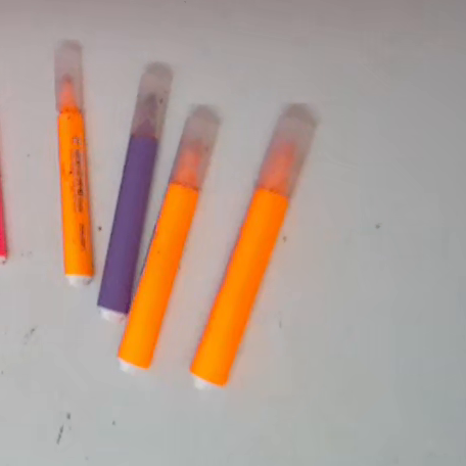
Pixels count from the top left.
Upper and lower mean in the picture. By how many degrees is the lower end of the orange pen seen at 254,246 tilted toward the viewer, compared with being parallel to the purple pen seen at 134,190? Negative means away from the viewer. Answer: -4
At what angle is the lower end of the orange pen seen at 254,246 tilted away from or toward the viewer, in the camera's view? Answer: 3° toward.
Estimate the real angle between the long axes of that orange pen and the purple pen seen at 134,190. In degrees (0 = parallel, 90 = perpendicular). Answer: 10°.
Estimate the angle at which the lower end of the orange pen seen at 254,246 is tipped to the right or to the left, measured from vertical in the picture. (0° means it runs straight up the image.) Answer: 19° left.
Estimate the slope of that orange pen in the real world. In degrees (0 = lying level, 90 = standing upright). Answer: 1°.
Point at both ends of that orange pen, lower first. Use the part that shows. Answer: 206,383 and 303,106
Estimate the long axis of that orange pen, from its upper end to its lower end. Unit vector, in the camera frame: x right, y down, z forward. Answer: (-0.34, 0.94, -0.05)
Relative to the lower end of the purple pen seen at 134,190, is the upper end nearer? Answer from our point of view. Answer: No.
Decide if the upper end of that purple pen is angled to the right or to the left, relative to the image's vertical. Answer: Right.
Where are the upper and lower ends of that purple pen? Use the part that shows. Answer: 157,63 and 111,318
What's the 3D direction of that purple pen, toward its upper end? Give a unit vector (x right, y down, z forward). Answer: (0.19, -0.97, 0.12)
